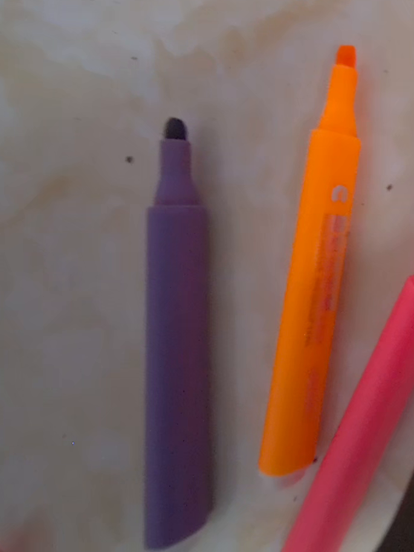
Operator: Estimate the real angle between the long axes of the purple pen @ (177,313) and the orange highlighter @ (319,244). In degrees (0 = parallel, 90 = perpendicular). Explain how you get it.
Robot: Ends: upper (177,118); lower (177,543)
Axis, lower to upper (right, down, forward): [-0.05, -0.99, -0.09]
Other ends: upper (349,45); lower (285,476)
Other axis, lower to upper: [0.09, -0.98, -0.19]
Result: 10°
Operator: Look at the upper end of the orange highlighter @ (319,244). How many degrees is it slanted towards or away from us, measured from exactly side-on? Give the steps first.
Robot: Ends: upper (349,45); lower (285,476)
Axis, lower to upper (right, down, forward): [0.09, -0.98, -0.19]
Result: Towards by 8°
